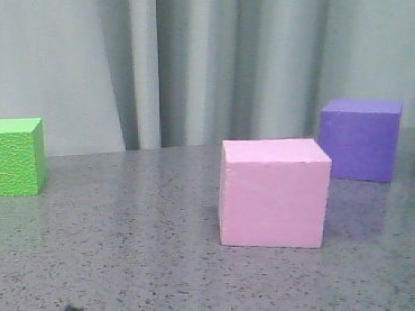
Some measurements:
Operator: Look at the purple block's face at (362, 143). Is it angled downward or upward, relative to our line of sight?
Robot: Down
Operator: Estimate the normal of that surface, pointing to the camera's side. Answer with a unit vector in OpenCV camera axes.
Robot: (-0.32, 0.26, -0.91)
